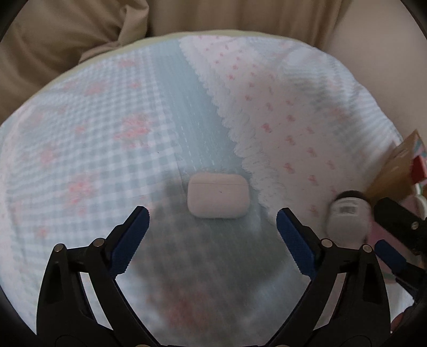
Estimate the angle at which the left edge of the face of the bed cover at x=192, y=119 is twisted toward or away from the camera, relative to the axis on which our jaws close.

toward by 4 degrees

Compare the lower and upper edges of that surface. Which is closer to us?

lower

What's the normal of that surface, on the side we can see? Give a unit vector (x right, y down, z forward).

[0.08, -0.40, -0.91]

